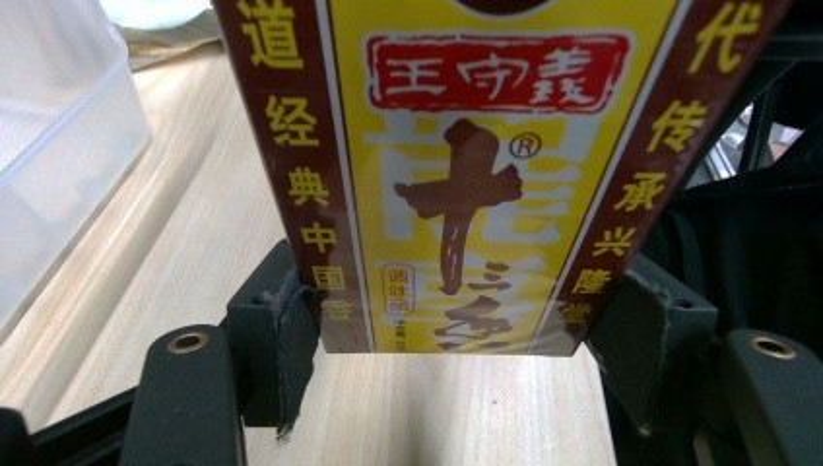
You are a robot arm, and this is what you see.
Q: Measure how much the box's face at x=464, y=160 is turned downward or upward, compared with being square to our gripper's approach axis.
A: 28 degrees downward.
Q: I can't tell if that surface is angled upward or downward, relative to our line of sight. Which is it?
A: Downward.
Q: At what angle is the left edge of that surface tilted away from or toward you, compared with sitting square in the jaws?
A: 1 degree away from me.
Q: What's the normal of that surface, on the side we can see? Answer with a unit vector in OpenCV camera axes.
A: [-0.03, 0.72, -0.70]
